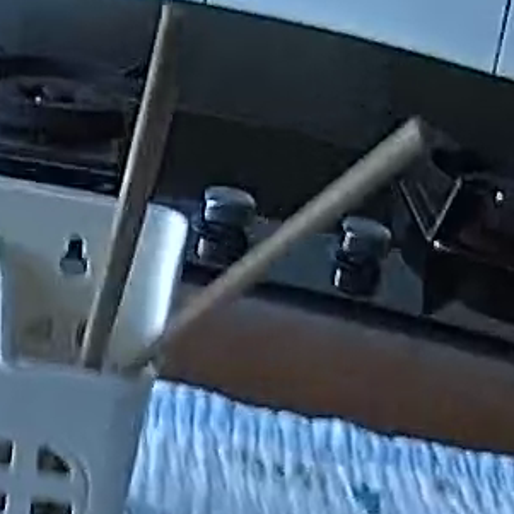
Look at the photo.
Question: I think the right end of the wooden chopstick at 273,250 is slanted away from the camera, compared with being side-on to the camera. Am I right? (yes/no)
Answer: No.

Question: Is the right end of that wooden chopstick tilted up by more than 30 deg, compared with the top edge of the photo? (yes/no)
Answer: Yes.

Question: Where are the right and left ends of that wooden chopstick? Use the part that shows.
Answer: 426,129 and 118,372

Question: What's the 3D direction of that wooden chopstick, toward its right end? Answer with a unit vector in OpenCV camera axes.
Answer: x=0.65, y=-0.51, z=-0.56

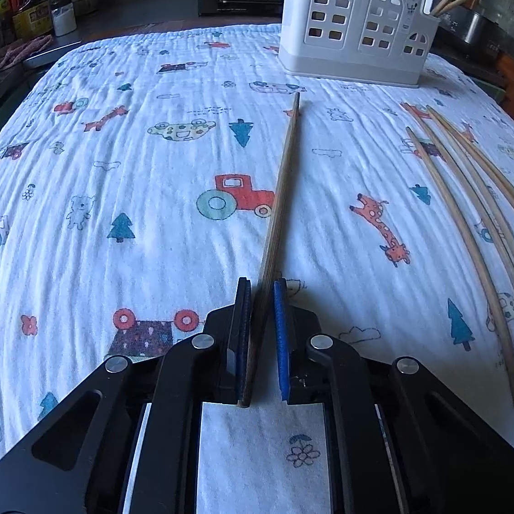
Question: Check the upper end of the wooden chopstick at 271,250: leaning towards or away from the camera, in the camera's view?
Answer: Away from the camera.

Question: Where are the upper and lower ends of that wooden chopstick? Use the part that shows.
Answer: 297,92 and 242,406

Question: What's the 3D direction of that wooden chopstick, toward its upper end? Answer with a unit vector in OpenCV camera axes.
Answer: x=0.18, y=-0.86, z=0.48

